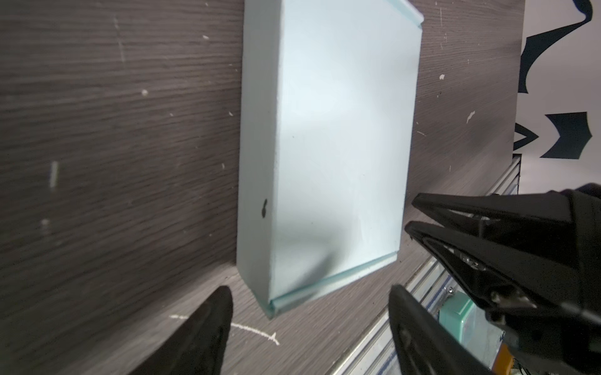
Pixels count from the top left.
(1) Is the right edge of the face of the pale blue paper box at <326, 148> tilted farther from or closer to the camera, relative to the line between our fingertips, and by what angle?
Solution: 36° farther from the camera
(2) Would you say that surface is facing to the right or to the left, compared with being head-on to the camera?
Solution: to the right
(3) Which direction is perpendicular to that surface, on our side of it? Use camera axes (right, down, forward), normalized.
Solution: (0.56, 0.14, -0.81)
